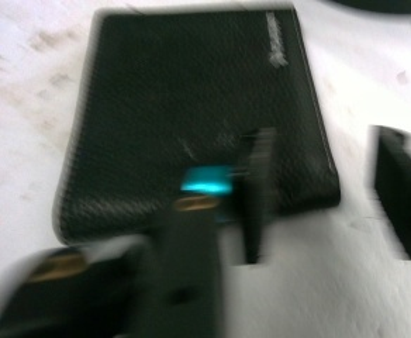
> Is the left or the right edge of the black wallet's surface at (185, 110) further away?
left
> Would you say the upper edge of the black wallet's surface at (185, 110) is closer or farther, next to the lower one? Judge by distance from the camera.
farther
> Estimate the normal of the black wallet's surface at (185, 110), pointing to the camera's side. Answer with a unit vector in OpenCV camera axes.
[-0.20, -0.44, -0.88]
